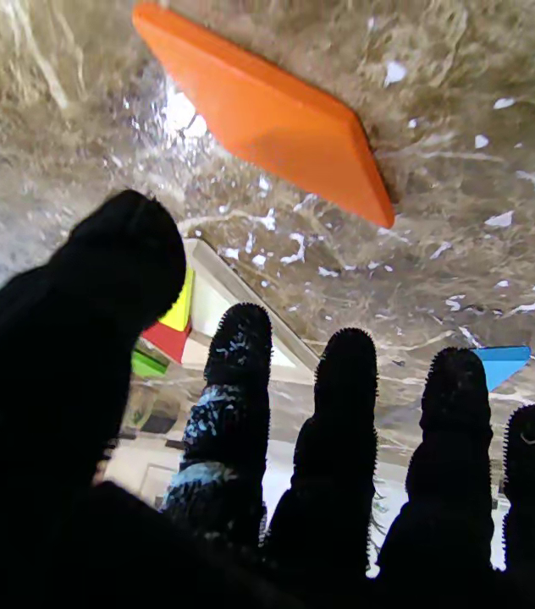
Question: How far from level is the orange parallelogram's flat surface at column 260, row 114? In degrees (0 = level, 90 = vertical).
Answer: 5 degrees

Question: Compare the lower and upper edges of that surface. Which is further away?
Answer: lower

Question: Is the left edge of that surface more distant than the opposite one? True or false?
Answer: true

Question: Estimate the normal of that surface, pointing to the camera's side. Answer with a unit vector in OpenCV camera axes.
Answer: (-0.39, 0.84, -0.37)

